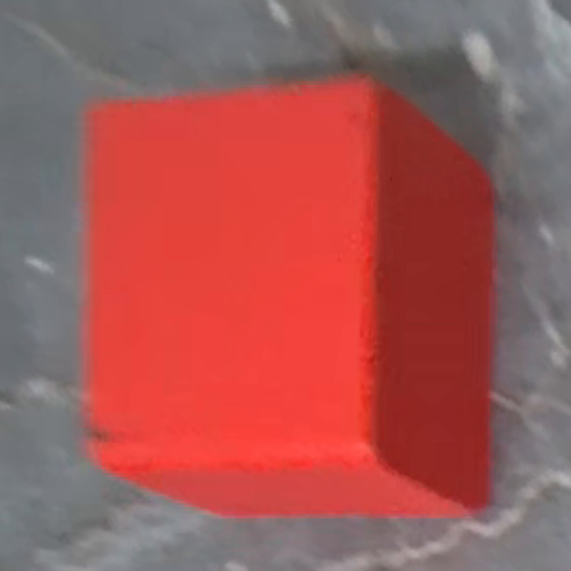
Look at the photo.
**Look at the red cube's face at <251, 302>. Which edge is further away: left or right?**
left

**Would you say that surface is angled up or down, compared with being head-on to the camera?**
up

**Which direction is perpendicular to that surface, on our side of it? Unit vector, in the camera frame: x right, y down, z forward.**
(-0.68, -0.32, -0.66)

